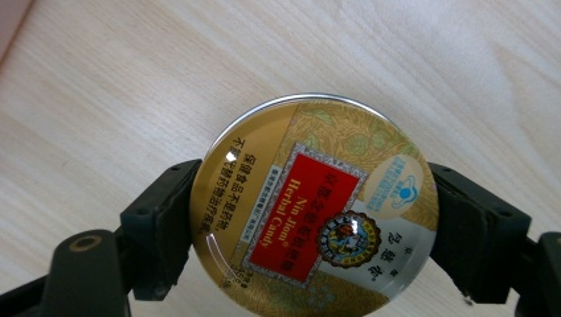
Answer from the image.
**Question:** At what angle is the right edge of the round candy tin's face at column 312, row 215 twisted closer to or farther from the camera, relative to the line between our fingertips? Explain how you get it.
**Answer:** Normal (right, down, forward): [-0.04, 0.22, -0.97]
Line between the fingertips: [1.00, 0.01, 0.01]
Result: 3 deg closer to the camera.

